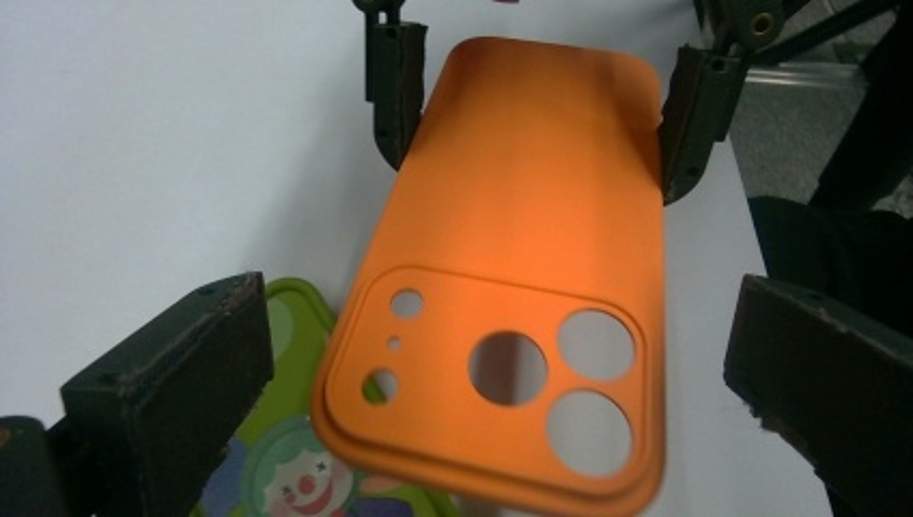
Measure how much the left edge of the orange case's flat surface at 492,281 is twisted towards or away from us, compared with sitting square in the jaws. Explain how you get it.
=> Normal (right, down, forward): [0.00, -0.56, -0.83]
Line between the fingertips: [1.00, 0.00, 0.00]
Result: 0 deg
